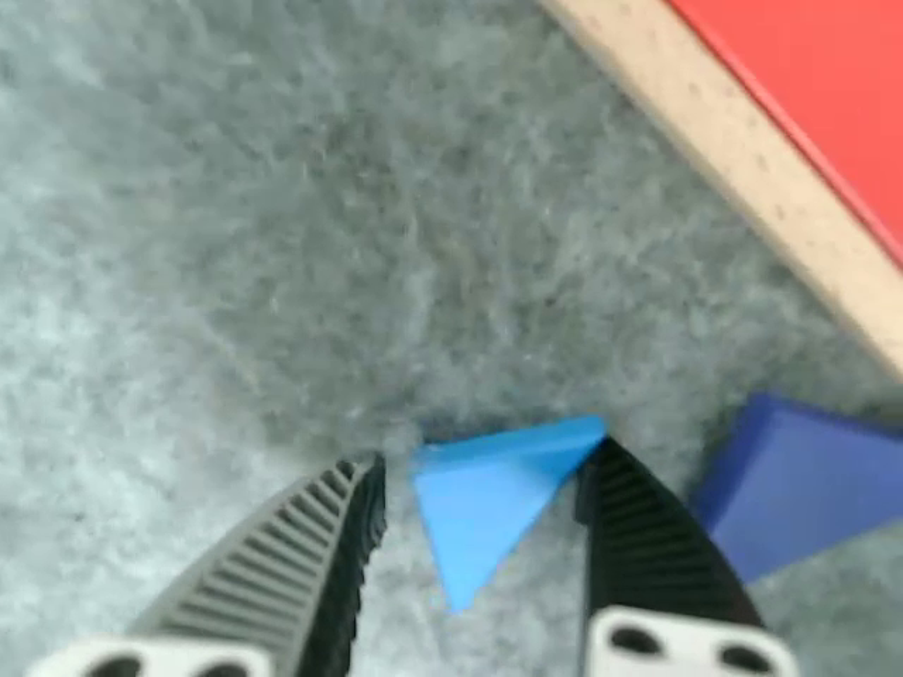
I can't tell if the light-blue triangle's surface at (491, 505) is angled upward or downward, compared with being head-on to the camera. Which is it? down
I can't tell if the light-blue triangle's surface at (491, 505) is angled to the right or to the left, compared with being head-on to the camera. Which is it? right
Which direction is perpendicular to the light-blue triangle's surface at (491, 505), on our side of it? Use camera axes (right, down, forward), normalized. (0.11, 0.43, -0.90)
